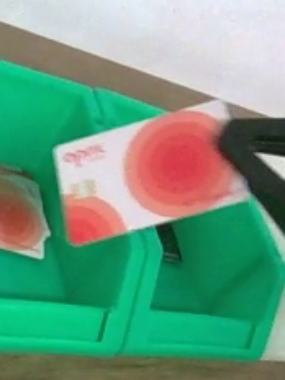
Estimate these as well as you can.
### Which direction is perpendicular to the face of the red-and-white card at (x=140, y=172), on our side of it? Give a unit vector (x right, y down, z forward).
[-0.20, -0.35, -0.91]

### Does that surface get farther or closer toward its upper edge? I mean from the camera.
farther

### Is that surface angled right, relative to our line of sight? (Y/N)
N

